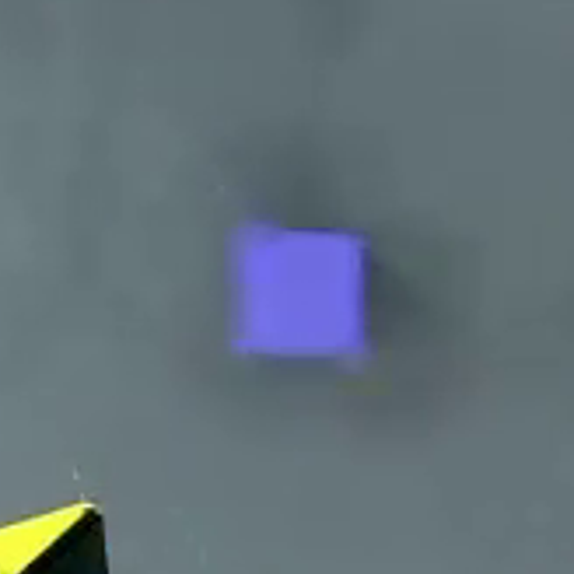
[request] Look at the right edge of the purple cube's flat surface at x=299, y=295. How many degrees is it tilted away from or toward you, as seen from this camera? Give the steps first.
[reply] Normal (right, down, forward): (-0.01, -0.01, -1.00)
Result: 0 degrees
